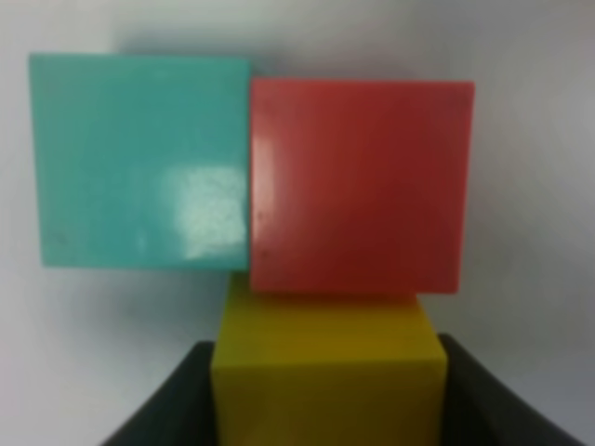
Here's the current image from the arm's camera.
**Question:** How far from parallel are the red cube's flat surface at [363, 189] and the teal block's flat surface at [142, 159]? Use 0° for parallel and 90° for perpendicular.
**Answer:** 1°

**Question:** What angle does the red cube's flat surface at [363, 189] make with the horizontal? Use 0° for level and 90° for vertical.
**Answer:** 1°

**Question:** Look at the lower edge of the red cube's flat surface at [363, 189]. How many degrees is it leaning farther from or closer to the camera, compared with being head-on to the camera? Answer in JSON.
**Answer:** {"direction": "farther", "degrees": 6}

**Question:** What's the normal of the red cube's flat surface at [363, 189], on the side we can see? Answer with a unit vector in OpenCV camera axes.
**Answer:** (-0.02, 0.17, -0.99)

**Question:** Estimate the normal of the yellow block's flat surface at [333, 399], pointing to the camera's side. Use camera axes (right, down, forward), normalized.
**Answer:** (0.06, 0.26, -0.96)

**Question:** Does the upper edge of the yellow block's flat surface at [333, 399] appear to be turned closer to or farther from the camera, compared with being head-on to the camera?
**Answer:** Closer

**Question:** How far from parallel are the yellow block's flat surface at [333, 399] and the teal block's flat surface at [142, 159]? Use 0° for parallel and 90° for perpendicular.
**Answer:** 8°

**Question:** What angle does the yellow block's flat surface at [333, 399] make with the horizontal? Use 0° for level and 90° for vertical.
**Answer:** 8°

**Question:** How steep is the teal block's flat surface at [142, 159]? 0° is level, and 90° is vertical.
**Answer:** 2°

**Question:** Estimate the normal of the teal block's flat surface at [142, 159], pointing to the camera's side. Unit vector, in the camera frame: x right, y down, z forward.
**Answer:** (-0.01, 0.15, -0.99)

